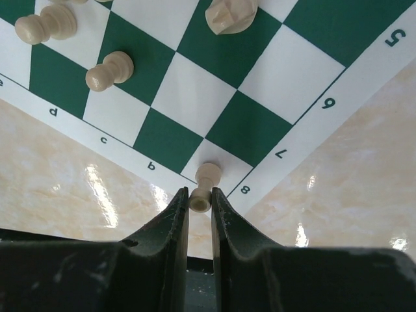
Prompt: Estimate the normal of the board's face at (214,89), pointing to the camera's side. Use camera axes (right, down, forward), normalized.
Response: x=-0.21, y=0.58, z=-0.79

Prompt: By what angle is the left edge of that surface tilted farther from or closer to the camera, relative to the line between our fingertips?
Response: 12 degrees farther

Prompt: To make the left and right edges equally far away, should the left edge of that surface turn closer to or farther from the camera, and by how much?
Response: turn it 11 degrees closer to the camera

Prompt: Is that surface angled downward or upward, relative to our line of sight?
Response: down

